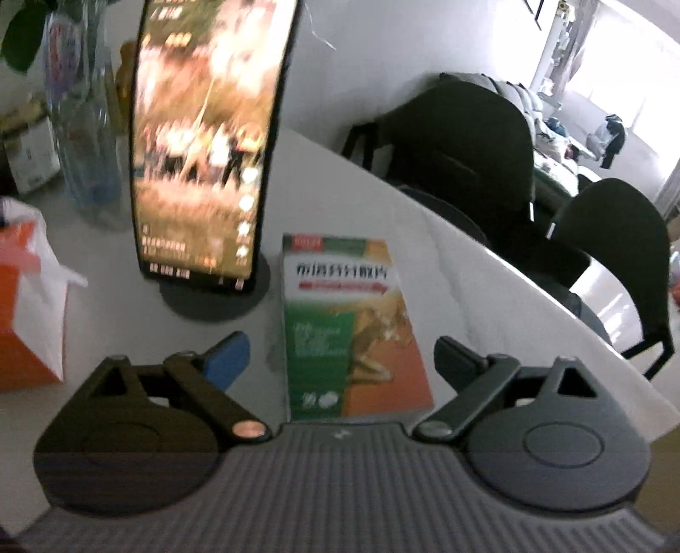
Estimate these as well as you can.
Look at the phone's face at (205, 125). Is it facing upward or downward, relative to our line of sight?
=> downward
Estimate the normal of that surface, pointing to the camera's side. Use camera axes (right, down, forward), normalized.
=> x=0.09, y=0.61, z=-0.79
